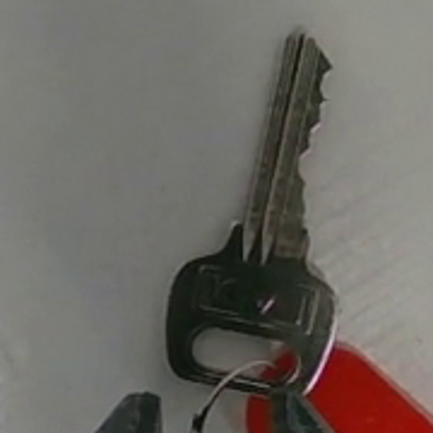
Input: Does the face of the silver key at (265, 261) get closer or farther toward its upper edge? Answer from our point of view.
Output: Closer.
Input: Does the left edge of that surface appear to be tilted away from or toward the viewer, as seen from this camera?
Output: Toward.
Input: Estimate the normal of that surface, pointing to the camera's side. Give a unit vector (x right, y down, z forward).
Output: [0.09, 0.11, -0.99]
